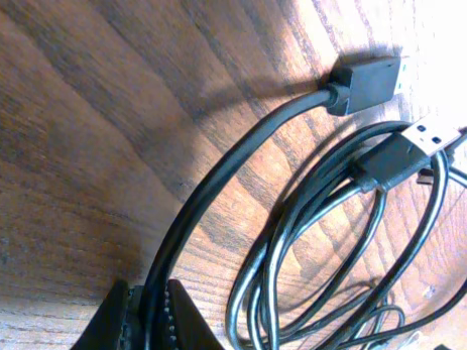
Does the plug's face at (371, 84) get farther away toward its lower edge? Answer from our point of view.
yep
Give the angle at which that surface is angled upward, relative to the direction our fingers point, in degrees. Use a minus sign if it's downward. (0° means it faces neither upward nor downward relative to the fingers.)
-3
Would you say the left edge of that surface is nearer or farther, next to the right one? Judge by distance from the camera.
nearer
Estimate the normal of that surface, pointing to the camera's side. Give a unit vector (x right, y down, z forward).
[0.70, 0.40, -0.59]
